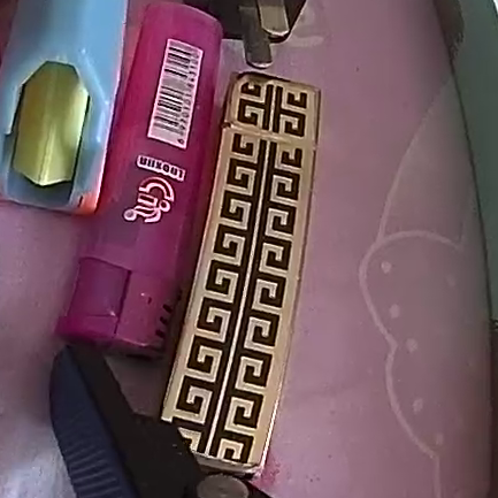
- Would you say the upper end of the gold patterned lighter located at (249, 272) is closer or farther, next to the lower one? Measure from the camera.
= farther
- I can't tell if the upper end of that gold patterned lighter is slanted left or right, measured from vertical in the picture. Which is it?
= right
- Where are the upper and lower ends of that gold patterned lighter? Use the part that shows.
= (276, 76) and (203, 465)
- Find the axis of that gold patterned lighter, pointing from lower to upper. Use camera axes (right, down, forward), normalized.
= [0.16, -0.89, 0.44]
